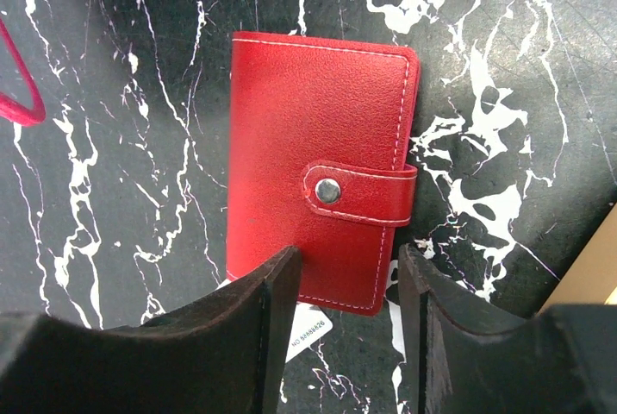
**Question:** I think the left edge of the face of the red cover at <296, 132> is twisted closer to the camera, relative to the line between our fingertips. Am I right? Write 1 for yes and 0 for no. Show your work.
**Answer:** Normal (right, down, forward): [-0.38, 0.26, -0.89]
Line between the fingertips: [0.99, -0.01, -0.14]
Result: 0

